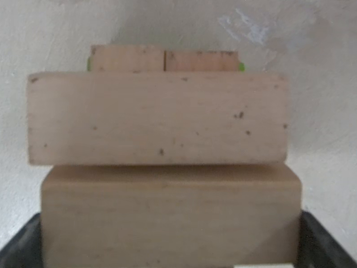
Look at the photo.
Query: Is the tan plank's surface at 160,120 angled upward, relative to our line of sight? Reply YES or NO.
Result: NO
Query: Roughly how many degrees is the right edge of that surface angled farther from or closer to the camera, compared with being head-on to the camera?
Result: 0°
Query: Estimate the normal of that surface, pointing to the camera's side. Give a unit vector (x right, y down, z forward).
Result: [0.06, 0.24, -0.97]
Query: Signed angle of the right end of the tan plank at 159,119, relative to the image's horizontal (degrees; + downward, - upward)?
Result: -1
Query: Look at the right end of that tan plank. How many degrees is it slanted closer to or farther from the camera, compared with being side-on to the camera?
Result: 0°
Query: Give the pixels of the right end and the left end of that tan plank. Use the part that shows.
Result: 289,118 and 24,121
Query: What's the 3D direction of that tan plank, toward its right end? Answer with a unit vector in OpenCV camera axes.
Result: [1.00, -0.01, 0.06]
